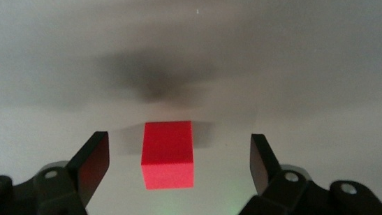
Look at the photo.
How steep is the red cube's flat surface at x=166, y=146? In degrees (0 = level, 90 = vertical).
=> 84 deg
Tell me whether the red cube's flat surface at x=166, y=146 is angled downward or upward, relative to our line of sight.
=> up
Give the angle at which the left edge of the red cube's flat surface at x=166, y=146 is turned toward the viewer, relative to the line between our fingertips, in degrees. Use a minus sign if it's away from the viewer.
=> 0
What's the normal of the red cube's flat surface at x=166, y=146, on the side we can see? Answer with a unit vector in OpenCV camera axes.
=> x=-0.02, y=-0.55, z=-0.83
